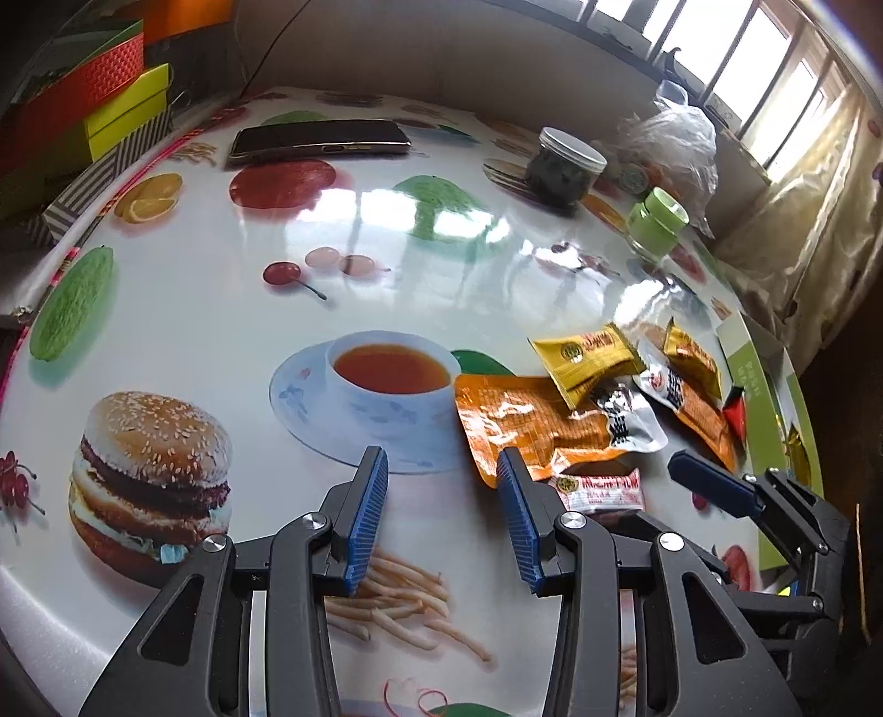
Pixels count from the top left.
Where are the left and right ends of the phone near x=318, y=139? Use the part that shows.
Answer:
x=226, y=152 and x=411, y=137
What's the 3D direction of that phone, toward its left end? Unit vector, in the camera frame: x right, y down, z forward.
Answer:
x=-0.90, y=0.19, z=-0.38
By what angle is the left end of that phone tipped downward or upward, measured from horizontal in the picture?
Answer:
5 degrees downward.
